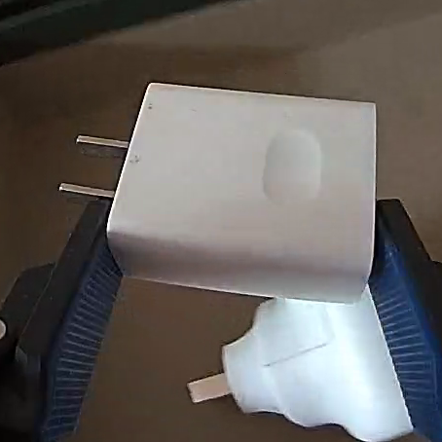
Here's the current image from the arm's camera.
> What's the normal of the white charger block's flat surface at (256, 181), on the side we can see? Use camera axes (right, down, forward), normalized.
(-0.03, -0.42, -0.91)
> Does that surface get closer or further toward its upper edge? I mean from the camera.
further
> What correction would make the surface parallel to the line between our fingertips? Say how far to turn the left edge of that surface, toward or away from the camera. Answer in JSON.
{"turn": "toward", "degrees": 1}
